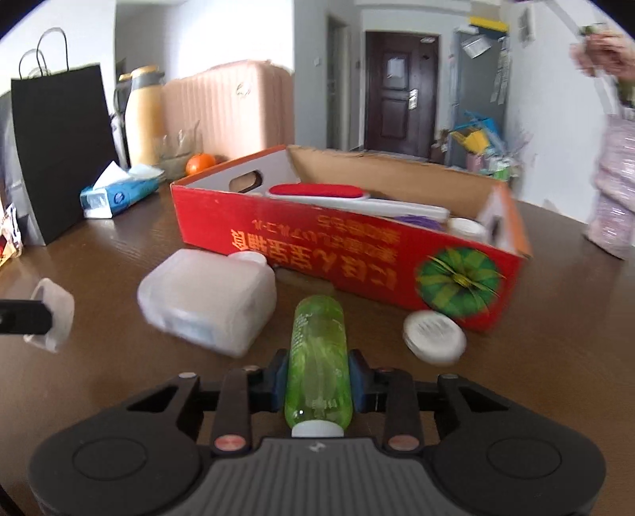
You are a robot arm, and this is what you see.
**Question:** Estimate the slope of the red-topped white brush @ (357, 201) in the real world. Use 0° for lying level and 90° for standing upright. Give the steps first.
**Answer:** Ends: right (448, 219); left (265, 189)
Axis, left to right (right, down, forward): x=0.98, y=0.16, z=-0.11
Up: x=0.00, y=-0.86, z=-0.51
Result: 5°

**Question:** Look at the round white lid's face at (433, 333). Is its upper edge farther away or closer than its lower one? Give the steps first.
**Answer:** Normal (right, down, forward): x=-0.05, y=-0.81, z=-0.58
Result: farther away

